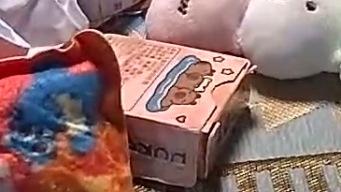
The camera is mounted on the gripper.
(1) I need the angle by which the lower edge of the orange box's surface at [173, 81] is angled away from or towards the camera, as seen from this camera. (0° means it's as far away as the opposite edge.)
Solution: 55° towards
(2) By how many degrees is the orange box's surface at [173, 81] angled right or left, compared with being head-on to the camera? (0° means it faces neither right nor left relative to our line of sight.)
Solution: 5° left
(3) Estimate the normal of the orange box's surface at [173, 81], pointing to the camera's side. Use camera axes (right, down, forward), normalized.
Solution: x=-0.06, y=-0.80, z=-0.59
